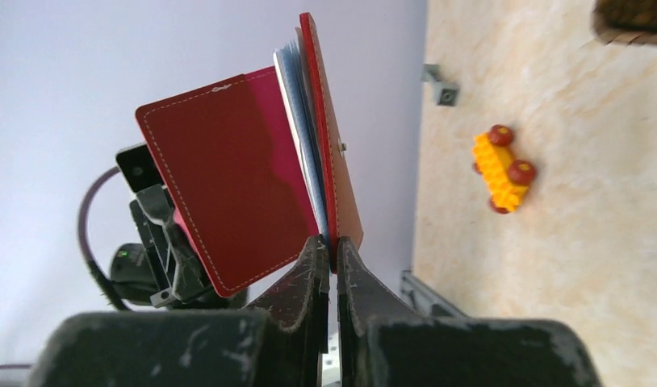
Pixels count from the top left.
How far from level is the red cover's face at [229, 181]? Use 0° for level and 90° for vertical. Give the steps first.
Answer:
Normal (right, down, forward): (0.23, 0.14, -0.96)
Up: (-1.00, -0.07, -0.07)
Result: 80°
